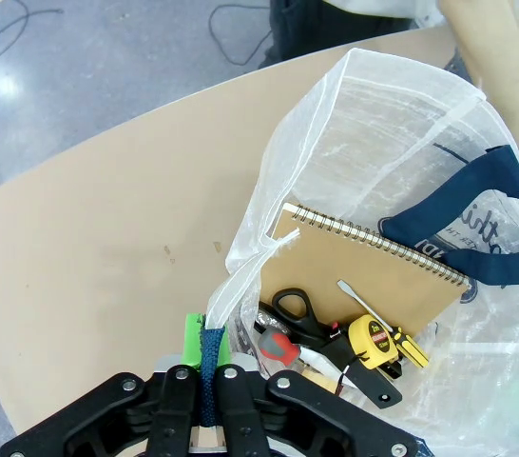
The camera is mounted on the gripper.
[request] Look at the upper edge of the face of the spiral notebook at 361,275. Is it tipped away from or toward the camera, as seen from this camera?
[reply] toward
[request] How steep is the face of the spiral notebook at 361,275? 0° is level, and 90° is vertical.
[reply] 42 degrees
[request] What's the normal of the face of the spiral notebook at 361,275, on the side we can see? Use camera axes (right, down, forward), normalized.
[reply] (-0.20, 0.51, -0.84)
